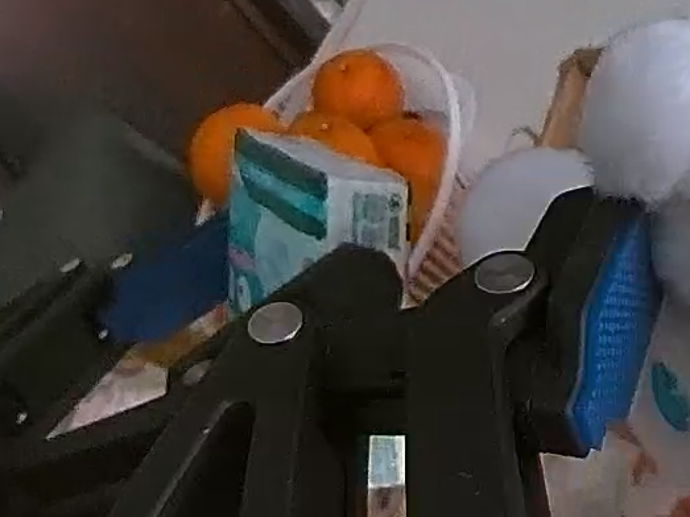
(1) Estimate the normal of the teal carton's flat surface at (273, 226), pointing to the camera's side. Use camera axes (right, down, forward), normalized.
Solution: (-0.85, 0.07, -0.52)
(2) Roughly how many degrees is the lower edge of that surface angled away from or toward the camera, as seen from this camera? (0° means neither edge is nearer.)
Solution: away by 3°
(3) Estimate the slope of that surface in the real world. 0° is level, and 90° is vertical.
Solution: 32°
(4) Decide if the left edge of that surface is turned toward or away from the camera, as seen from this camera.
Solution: away
